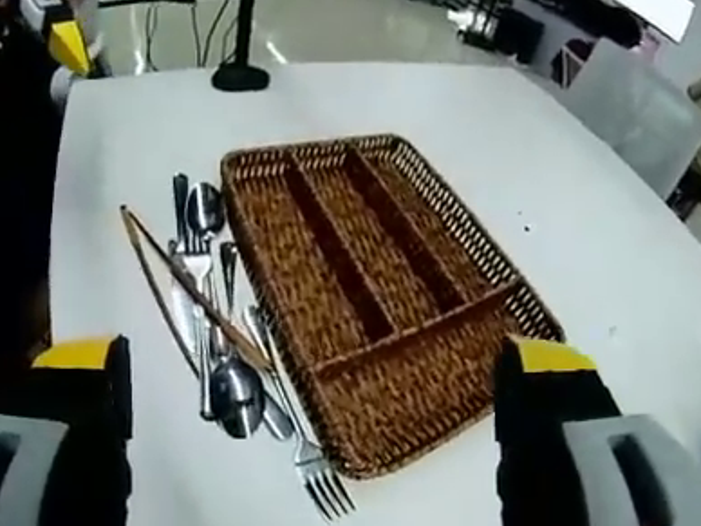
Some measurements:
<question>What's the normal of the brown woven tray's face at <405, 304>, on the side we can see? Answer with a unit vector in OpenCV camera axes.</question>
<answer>(0.25, -0.58, -0.77)</answer>
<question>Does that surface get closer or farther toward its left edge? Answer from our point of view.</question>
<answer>Closer.</answer>
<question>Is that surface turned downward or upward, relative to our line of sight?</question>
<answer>Up.</answer>
